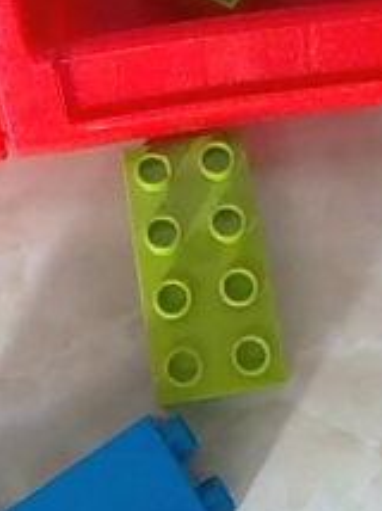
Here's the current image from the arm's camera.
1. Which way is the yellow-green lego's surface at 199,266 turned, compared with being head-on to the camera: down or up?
up
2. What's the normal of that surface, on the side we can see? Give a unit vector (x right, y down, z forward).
[-0.02, -0.17, -0.98]
